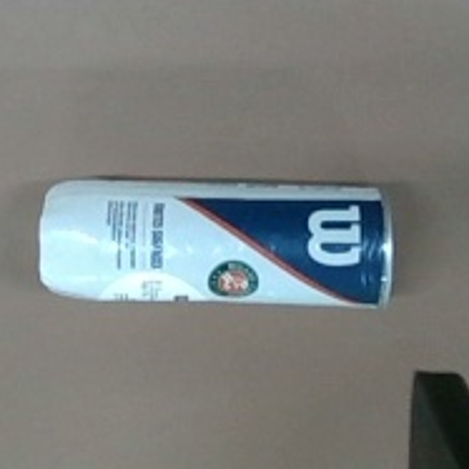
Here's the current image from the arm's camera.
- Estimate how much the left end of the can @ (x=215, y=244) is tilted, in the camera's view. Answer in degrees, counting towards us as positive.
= -2
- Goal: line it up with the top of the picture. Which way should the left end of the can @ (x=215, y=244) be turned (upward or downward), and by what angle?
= turn it 1 degree down
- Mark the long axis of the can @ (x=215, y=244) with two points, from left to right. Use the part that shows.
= (x=39, y=239) and (x=392, y=248)
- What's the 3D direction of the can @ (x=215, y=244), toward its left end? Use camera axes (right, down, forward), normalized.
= x=-1.00, y=-0.02, z=0.02
